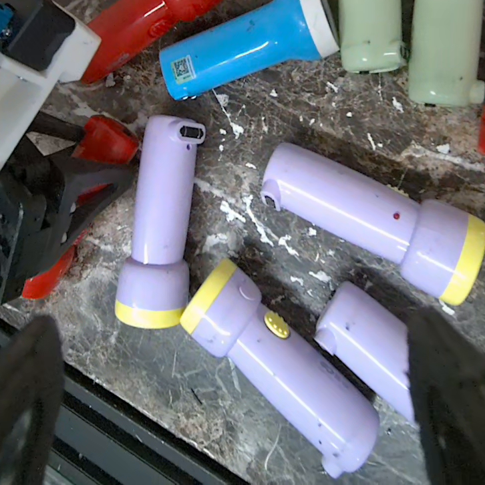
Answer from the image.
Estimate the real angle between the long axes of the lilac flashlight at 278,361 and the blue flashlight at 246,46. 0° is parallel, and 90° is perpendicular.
58 degrees
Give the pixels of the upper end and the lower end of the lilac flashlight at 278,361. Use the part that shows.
203,282 and 368,456
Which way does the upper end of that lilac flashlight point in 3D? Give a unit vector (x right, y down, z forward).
(-0.75, -0.66, -0.01)
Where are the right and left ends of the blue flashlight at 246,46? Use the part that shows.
331,11 and 164,80
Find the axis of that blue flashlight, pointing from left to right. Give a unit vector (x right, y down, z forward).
(0.87, -0.17, -0.46)
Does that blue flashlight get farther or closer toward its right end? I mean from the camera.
closer
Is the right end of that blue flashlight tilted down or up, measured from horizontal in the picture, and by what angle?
23 degrees up
